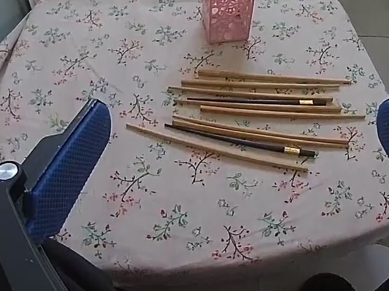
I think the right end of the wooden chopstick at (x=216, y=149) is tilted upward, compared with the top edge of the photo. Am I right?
No
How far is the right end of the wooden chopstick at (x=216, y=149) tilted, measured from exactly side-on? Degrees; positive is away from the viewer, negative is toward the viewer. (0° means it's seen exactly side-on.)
-4
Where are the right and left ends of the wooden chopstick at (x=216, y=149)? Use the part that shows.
(x=308, y=167) and (x=126, y=123)
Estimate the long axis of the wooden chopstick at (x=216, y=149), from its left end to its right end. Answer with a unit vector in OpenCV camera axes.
(0.96, 0.25, -0.13)
